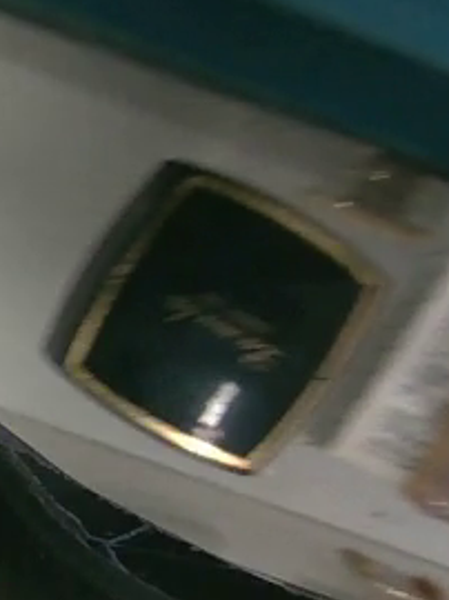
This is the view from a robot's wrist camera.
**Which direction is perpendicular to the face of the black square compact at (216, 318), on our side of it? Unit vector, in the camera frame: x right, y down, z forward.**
[0.41, 0.15, -0.90]

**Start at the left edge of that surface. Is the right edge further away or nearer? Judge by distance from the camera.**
Further away.

